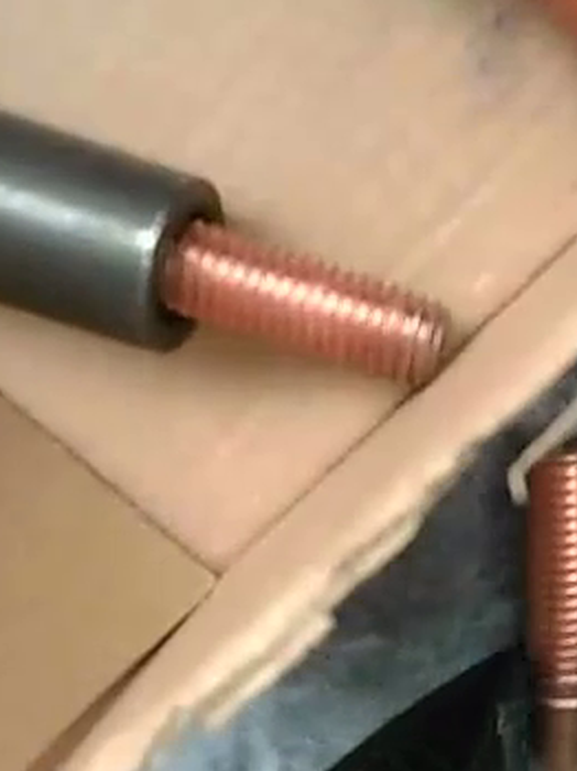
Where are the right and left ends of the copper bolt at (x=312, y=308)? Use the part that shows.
(x=446, y=350) and (x=164, y=262)

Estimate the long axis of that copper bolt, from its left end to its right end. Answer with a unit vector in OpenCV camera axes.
x=0.94, y=0.27, z=-0.19

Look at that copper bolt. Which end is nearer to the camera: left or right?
The right end.

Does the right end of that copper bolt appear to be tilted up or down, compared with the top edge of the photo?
Down.

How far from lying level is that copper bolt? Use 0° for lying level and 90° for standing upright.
4°.

